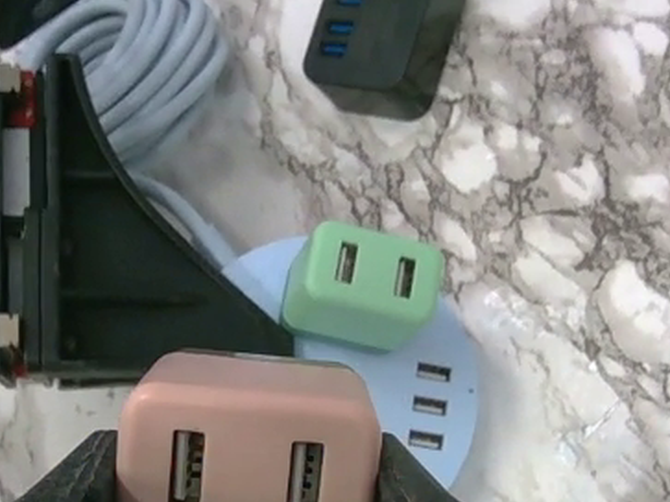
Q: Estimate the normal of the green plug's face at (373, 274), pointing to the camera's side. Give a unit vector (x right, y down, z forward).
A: x=0.24, y=-0.28, z=-0.93
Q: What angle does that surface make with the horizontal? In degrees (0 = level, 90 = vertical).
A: 37 degrees
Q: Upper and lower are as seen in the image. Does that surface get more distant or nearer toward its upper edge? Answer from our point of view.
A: More distant
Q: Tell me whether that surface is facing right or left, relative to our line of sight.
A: Right
